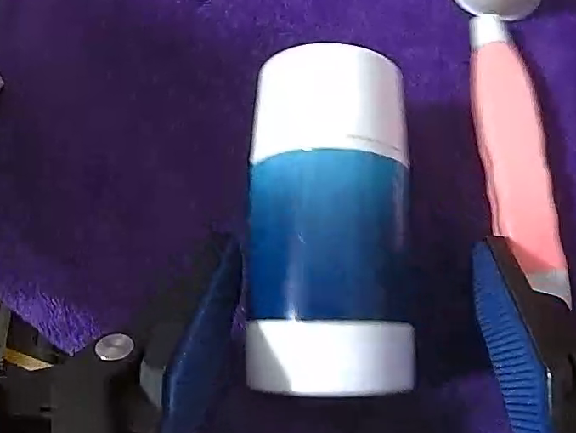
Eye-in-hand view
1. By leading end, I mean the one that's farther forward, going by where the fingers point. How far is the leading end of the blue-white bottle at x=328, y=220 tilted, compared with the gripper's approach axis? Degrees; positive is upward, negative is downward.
49
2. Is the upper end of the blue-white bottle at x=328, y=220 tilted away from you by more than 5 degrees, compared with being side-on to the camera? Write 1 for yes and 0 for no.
1
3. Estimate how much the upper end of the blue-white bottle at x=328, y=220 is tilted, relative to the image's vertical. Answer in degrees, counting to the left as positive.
-2
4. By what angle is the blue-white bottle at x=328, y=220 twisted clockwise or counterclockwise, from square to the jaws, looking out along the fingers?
CW by 1 degree.
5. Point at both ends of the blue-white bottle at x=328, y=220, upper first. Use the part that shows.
x=334, y=44 and x=323, y=396
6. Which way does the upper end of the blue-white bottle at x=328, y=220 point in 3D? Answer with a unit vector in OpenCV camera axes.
[0.06, -0.97, 0.24]
